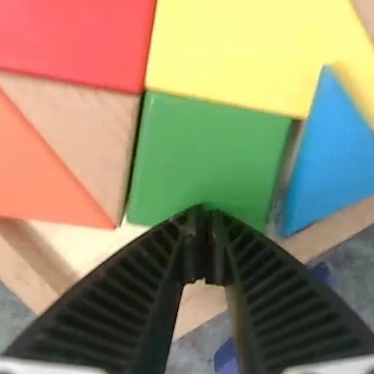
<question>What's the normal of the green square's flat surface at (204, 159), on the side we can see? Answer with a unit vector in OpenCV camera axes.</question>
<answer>[-0.02, 0.41, -0.91]</answer>
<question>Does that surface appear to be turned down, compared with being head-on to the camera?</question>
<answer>yep</answer>
